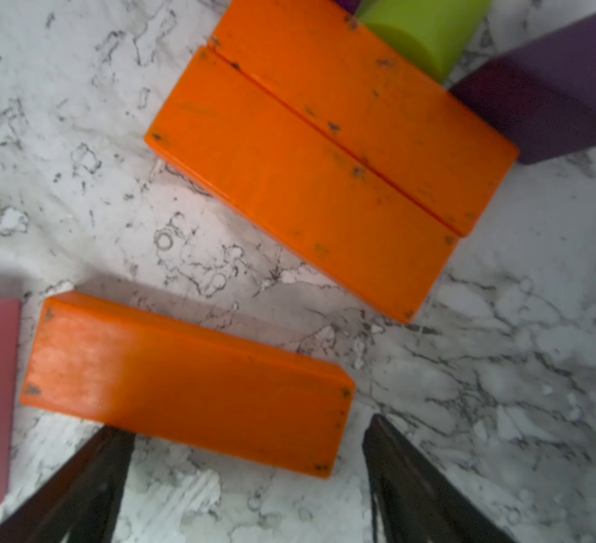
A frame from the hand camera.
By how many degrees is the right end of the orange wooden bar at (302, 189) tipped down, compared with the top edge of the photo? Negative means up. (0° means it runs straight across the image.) 38
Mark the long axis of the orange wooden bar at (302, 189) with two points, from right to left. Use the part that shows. (433, 292) and (169, 85)
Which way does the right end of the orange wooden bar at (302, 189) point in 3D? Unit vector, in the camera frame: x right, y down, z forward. x=0.80, y=0.57, z=0.20
